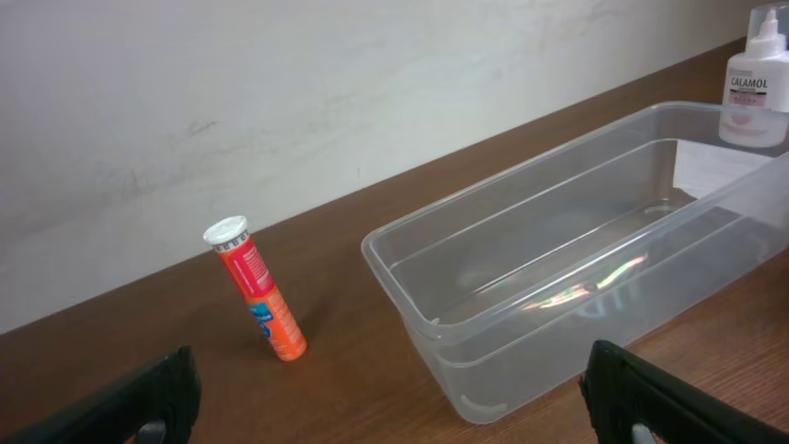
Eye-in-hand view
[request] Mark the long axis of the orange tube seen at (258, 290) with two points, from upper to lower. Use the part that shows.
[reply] (218, 223) and (298, 357)
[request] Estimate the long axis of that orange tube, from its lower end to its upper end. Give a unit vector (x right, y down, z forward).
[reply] x=-0.26, y=-0.82, z=-0.51
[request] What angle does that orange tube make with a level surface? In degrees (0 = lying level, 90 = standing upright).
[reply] 88 deg.
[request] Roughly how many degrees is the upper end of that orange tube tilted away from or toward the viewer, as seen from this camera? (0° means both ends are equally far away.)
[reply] 33 deg toward the viewer.
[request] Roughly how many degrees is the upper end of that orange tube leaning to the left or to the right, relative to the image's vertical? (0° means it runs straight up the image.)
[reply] 31 deg to the left.
